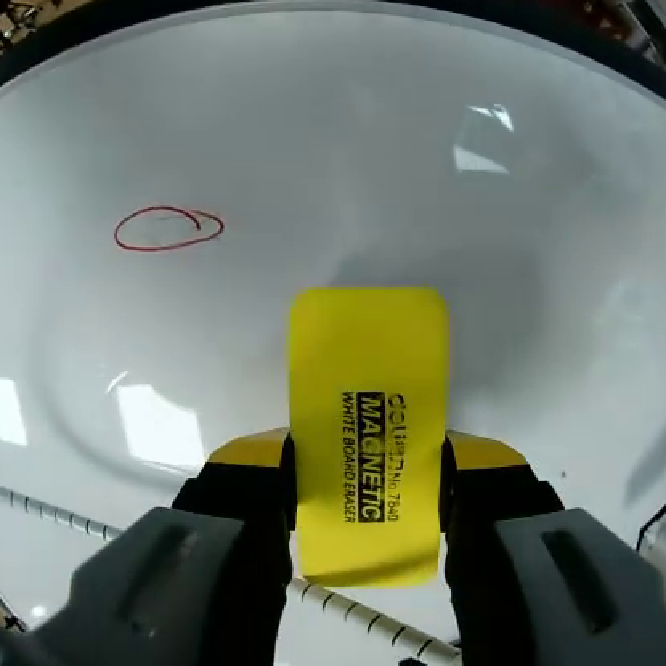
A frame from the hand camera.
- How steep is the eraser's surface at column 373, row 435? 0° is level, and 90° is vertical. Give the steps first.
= Normal (right, down, forward): x=-0.04, y=-0.08, z=-1.00
Up: x=0.06, y=0.06, z=-1.00
Result: 10 deg
